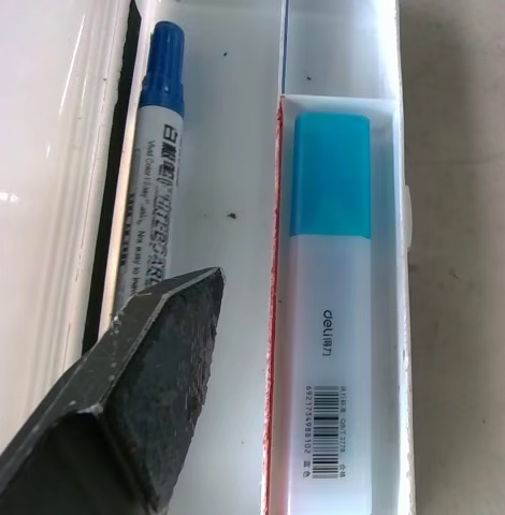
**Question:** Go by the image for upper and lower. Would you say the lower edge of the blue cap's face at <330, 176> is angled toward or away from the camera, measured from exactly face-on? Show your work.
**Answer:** Normal (right, down, forward): x=-0.16, y=-0.27, z=-0.95
Result: Toward

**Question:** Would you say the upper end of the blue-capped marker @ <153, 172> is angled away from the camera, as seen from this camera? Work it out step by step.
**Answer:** Ends: upper <171, 22>; lower <138, 311>
Axis, lower to upper (right, down, forward): x=0.04, y=-0.97, z=0.25
Result: Yes

